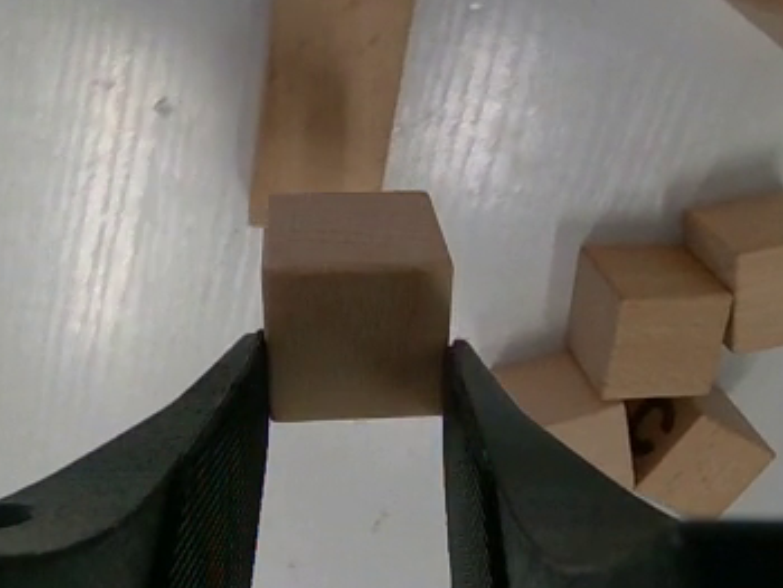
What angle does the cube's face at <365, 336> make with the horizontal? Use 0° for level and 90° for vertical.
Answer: 7°
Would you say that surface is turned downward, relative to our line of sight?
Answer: yes
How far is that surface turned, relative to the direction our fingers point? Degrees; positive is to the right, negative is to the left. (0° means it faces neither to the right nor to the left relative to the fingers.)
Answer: 2
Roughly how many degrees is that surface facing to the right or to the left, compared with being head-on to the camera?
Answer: 0°
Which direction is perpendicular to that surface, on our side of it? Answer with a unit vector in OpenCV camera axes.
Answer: (0.03, 0.50, -0.87)
